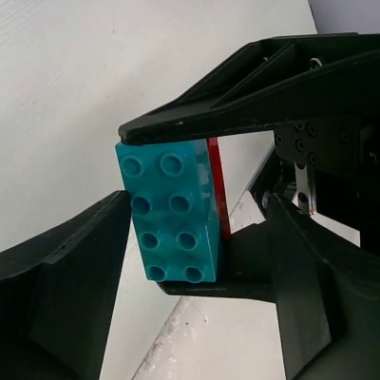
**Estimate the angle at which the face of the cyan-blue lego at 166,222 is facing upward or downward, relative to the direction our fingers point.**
31 degrees upward

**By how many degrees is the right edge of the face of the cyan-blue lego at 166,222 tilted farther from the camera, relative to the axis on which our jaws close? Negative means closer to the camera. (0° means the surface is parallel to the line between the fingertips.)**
-11

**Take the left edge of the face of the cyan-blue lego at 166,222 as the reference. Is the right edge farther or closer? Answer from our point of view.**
Closer

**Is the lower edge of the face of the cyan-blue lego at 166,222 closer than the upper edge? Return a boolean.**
False

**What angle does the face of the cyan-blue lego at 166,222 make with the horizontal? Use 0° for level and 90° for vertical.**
62 degrees

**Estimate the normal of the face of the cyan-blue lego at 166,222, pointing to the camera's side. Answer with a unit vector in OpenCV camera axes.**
(-0.25, 0.40, -0.88)

